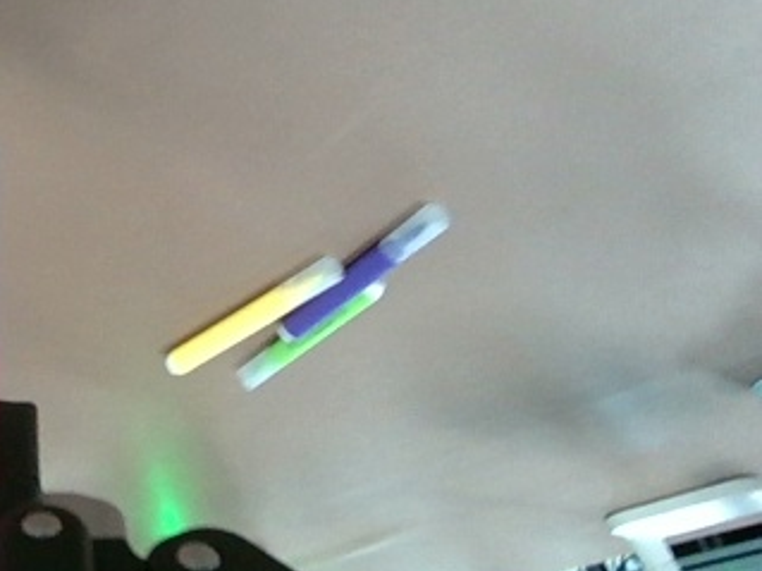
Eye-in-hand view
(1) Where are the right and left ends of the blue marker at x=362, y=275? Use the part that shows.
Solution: x=444, y=208 and x=283, y=339
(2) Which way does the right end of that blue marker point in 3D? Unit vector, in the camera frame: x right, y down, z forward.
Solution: [0.66, -0.56, -0.51]
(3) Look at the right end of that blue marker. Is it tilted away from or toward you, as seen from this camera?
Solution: Toward
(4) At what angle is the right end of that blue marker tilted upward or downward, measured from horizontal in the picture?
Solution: 39 degrees up
